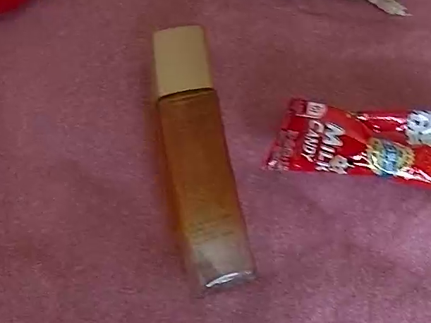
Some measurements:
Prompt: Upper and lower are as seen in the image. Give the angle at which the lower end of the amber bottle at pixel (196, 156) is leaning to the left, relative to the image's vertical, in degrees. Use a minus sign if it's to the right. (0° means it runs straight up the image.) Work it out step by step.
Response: Ends: lower (226, 287); upper (181, 25)
Result: -10

